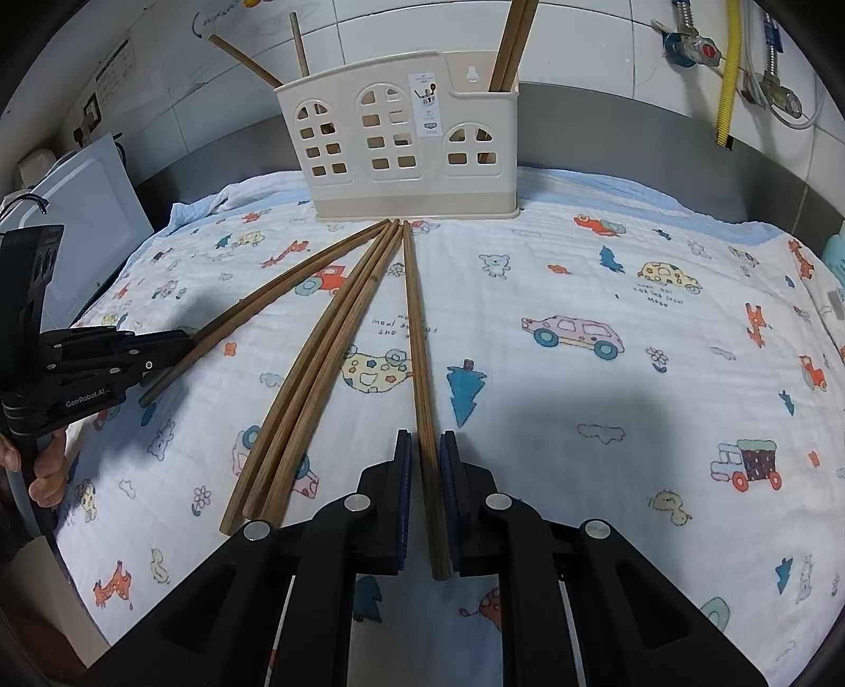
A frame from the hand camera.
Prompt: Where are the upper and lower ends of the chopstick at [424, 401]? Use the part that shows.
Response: [406, 222] and [441, 580]

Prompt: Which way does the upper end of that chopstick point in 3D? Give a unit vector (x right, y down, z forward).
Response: [-0.08, -0.72, 0.69]

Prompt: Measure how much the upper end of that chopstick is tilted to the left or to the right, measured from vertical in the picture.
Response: 6 degrees left

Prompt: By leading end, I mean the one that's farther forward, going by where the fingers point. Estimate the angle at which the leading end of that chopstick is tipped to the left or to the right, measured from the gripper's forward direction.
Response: 5 degrees left

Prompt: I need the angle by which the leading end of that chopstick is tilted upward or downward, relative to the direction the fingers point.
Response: 34 degrees up

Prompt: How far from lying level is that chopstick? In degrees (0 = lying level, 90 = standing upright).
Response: 1 degree

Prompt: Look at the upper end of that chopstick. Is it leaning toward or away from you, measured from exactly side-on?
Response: away

